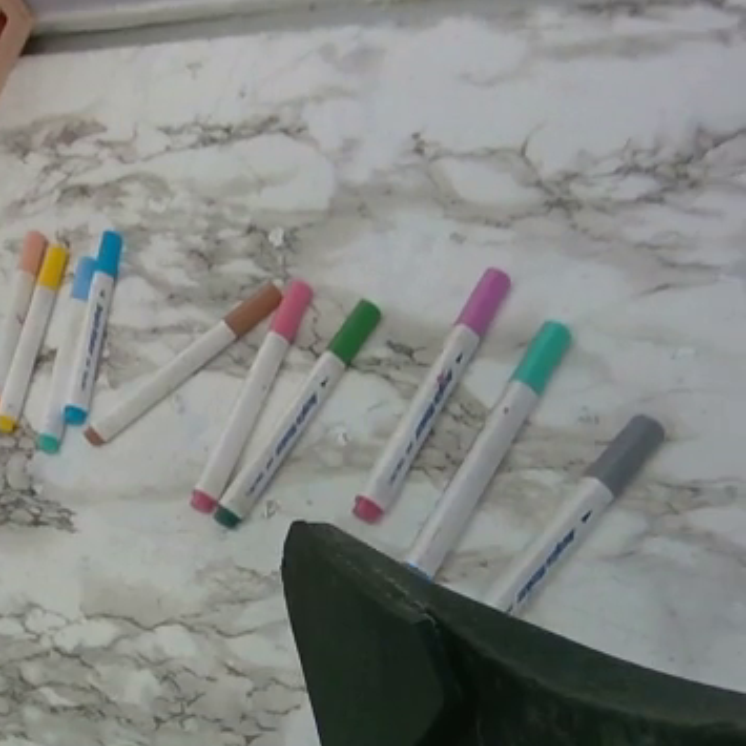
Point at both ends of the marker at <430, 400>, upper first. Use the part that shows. <502, 271> and <362, 520>
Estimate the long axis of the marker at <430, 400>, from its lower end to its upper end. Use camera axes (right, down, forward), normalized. [0.45, -0.83, 0.34]
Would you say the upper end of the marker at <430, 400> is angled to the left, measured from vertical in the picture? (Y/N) N
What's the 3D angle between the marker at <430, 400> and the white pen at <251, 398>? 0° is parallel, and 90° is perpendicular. 7°
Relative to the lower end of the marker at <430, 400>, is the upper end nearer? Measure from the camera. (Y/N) N
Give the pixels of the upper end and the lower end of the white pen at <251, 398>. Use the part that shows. <304, 282> and <199, 511>
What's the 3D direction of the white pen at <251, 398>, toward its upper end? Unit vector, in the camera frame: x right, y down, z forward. [0.34, -0.86, 0.39]
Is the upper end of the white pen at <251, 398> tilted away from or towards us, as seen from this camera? away from us
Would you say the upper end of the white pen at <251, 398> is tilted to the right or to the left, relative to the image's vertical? to the right
